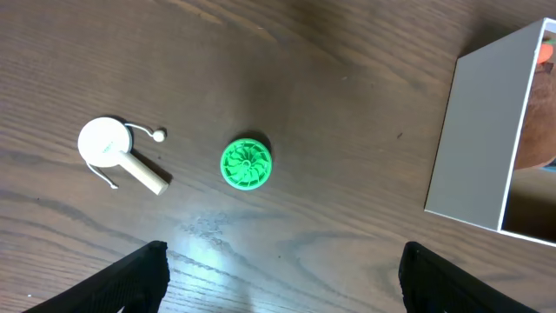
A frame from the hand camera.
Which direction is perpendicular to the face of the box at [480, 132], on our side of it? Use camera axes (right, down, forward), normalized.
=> (-0.97, -0.25, -0.07)
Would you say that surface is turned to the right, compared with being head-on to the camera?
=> no
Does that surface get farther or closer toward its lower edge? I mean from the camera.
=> closer
